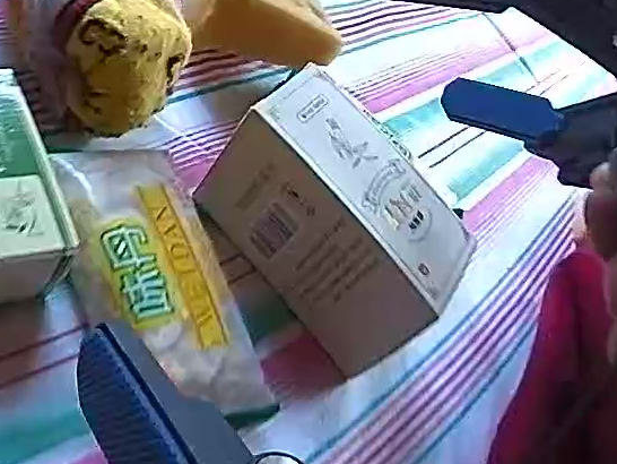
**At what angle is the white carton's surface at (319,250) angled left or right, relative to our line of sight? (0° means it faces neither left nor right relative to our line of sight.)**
Left by 27°.

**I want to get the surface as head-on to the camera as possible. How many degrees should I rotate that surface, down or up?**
Turn it up by 29°.

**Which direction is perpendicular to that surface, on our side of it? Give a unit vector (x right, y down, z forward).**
x=-0.42, y=0.43, z=-0.80

